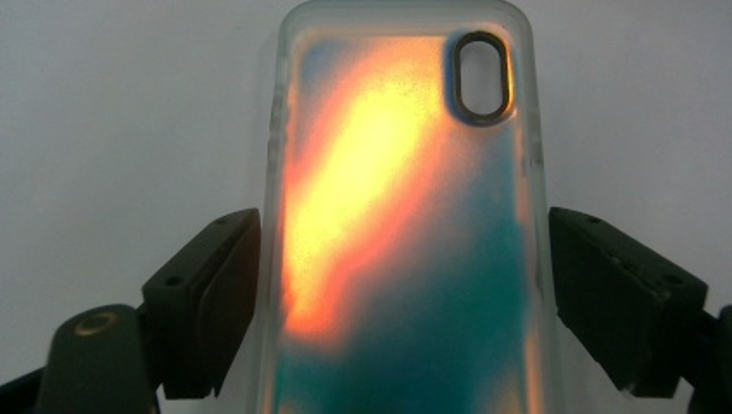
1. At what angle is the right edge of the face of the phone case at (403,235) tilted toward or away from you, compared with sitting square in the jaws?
3° toward me
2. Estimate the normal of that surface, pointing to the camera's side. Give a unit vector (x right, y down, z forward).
x=-0.06, y=-0.19, z=-0.98
